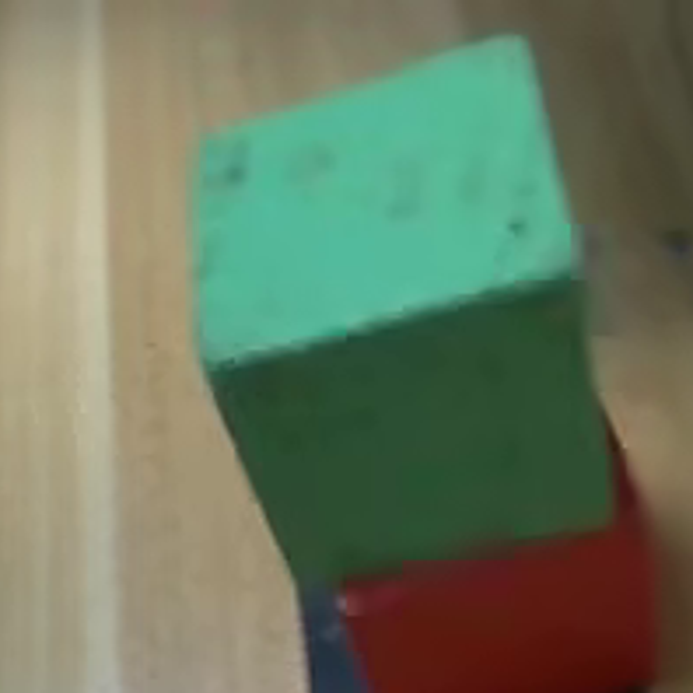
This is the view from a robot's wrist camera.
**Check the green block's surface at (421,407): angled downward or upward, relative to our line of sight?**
Down.

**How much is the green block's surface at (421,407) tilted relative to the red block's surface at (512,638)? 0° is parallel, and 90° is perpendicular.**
5 degrees.

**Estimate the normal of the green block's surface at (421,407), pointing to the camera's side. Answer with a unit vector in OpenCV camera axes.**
(0.11, 0.64, -0.76)

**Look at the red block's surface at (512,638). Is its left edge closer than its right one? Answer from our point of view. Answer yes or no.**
Yes.

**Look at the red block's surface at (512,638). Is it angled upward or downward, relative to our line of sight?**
Down.

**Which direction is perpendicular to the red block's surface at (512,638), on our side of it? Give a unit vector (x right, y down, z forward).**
(0.19, 0.60, -0.78)

